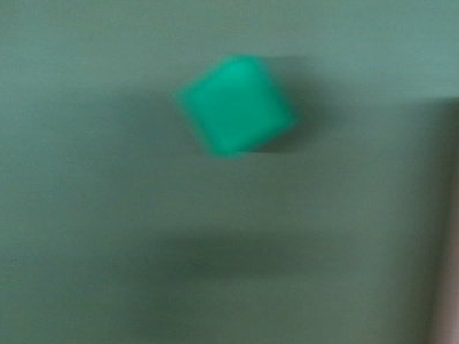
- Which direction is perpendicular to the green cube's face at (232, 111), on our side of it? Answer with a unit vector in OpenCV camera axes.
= (-0.19, 0.13, -0.97)
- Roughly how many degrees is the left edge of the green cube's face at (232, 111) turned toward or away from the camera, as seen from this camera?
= 11 deg away from the camera
